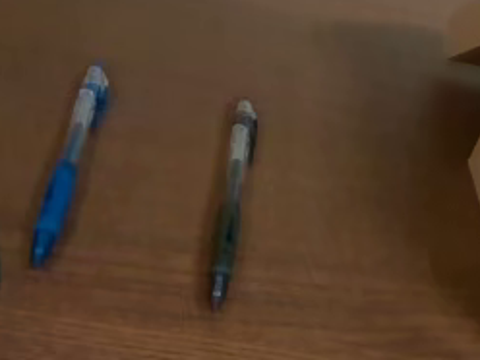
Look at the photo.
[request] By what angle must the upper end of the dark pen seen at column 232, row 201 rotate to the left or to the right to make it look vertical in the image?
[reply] turn it 9 degrees left
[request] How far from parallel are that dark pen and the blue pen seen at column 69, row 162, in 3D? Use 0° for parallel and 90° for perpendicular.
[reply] 6 degrees
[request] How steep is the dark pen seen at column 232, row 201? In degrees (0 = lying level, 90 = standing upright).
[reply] 2 degrees
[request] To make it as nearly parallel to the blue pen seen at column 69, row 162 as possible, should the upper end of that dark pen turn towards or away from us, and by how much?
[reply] turn it 1 degree away from us
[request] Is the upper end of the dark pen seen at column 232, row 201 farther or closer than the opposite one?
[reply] farther
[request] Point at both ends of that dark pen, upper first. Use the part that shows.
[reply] column 248, row 101 and column 215, row 310
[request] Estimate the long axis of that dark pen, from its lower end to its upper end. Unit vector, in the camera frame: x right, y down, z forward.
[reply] (0.11, -0.73, 0.68)
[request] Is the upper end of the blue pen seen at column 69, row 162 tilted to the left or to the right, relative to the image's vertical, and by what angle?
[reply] 19 degrees right
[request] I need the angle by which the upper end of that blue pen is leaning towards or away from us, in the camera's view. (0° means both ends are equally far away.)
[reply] 45 degrees away
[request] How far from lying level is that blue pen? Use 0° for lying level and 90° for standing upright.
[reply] 0 degrees
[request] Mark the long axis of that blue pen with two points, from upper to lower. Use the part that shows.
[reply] column 101, row 67 and column 34, row 266
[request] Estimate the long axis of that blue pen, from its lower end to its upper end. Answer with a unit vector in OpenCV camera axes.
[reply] (0.01, -0.72, 0.69)
